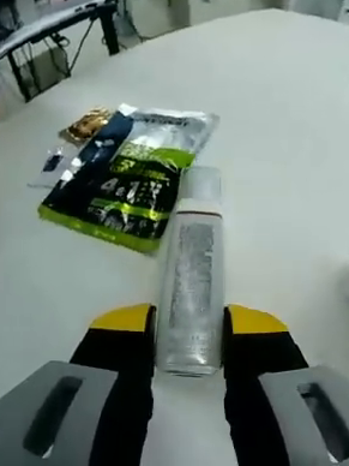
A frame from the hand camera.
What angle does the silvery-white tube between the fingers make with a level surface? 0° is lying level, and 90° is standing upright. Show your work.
Ends: lower (x=186, y=375); upper (x=200, y=167)
Axis, upper to lower (right, down, forward): [-0.11, 0.80, -0.58]
Up: [-0.17, -0.53, -0.83]
Result: 5 degrees.
